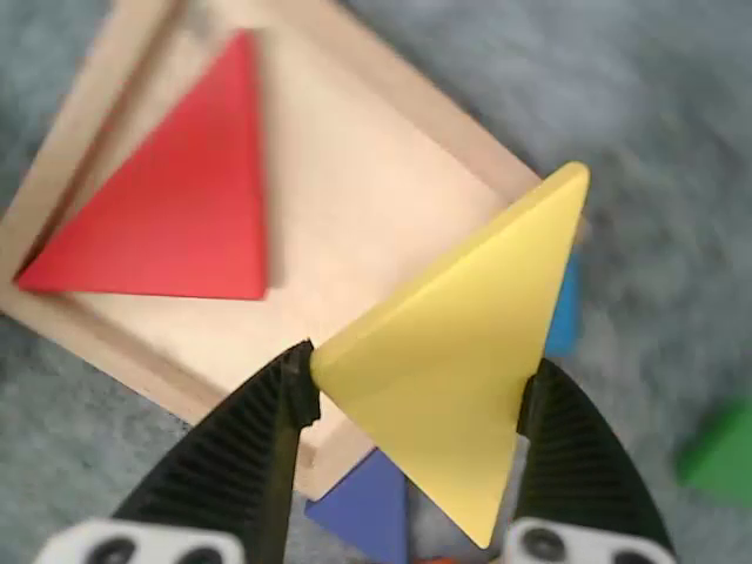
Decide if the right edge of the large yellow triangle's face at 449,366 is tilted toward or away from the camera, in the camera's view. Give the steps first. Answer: Normal (right, down, forward): (0.17, 0.42, -0.89)
Result: Away
